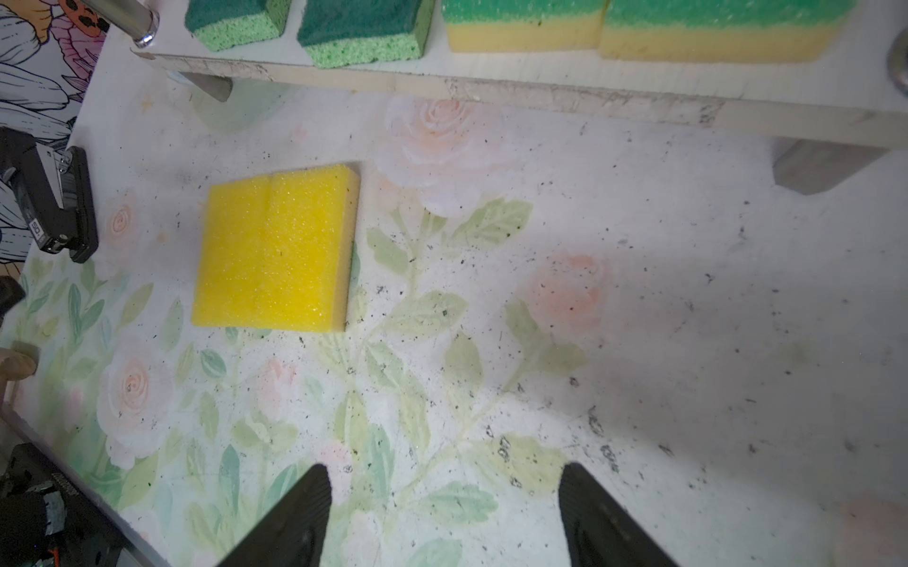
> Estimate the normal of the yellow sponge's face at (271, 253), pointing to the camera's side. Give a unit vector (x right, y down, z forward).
(-0.32, -0.20, -0.93)
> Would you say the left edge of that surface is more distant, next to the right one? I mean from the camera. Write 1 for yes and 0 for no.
1
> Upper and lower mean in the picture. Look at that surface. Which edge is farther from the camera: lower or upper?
Upper.
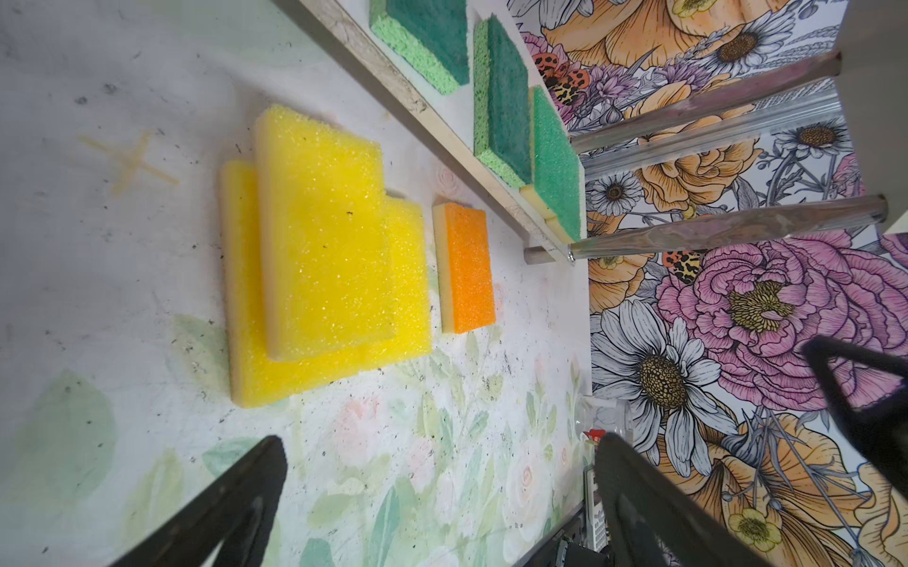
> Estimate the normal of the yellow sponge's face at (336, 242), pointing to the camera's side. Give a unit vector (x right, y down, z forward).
(0.79, -0.09, -0.61)
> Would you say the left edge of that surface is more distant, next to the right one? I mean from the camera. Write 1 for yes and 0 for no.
0
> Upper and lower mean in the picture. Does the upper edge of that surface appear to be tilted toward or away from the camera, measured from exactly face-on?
Away.
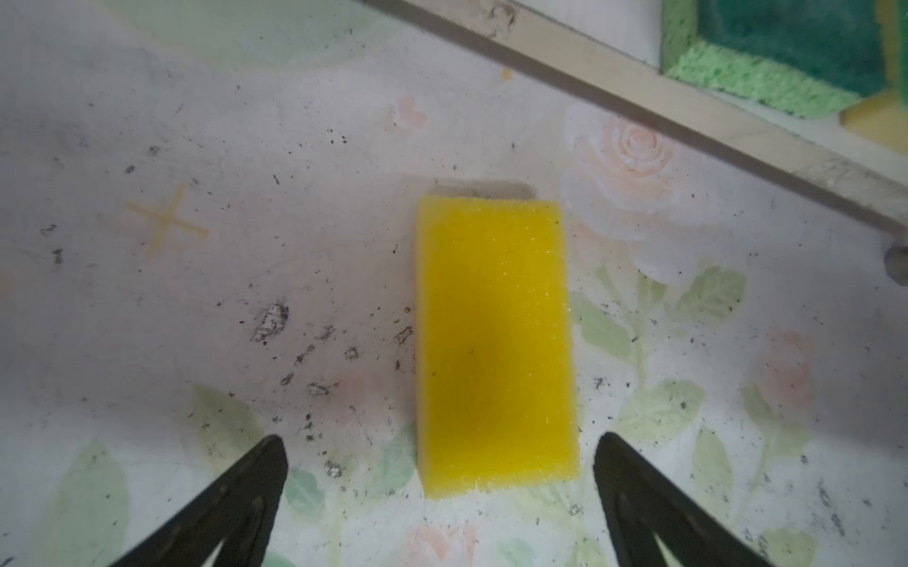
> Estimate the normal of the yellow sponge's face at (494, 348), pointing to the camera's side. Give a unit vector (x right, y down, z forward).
(0.22, -0.10, -0.97)
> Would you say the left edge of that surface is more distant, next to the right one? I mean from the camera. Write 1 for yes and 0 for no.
0
